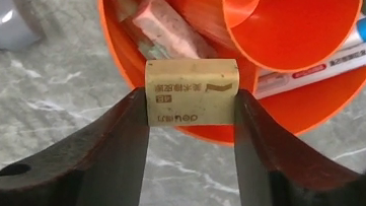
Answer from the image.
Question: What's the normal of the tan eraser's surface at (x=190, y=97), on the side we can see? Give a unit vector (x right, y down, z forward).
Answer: (-0.03, 0.61, -0.79)

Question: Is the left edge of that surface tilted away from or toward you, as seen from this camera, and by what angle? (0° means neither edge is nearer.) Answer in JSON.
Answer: {"direction": "away", "degrees": 1}

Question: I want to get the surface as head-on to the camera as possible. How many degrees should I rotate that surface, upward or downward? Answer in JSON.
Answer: {"turn": "up", "degrees": 37}

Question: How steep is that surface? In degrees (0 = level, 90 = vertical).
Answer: 24 degrees

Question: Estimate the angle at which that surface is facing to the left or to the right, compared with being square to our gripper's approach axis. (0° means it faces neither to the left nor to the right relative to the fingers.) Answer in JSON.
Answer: {"direction": "right", "degrees": 1}

